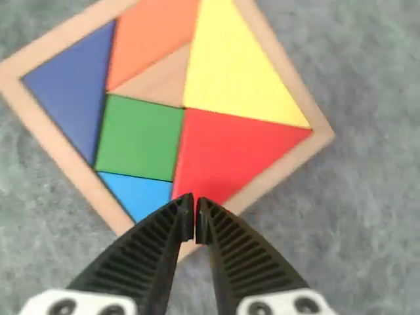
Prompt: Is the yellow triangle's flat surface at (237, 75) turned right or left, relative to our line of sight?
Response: Right.

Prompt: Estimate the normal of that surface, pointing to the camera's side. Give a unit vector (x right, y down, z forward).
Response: [0.19, -0.01, -0.98]

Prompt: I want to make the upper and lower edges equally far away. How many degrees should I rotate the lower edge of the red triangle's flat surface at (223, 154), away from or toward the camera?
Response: 0 deg.

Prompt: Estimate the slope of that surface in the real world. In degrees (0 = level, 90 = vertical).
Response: 0 deg.

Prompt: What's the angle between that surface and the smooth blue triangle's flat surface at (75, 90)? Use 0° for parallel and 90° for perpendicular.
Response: 2 deg.

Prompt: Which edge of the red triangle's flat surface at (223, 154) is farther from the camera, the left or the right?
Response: Right.

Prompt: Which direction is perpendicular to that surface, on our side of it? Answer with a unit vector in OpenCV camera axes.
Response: [0.18, 0.01, -0.98]

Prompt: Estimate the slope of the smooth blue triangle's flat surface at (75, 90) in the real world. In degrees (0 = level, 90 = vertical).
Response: 1 deg.

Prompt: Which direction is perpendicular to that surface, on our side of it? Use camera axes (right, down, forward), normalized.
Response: [0.17, -0.02, -0.99]

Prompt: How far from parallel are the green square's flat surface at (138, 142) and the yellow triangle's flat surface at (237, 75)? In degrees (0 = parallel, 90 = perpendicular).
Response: 2 deg.

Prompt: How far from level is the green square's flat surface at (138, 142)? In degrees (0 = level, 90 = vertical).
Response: 2 deg.

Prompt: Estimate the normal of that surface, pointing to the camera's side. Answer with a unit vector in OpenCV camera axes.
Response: [0.15, 0.01, -0.99]

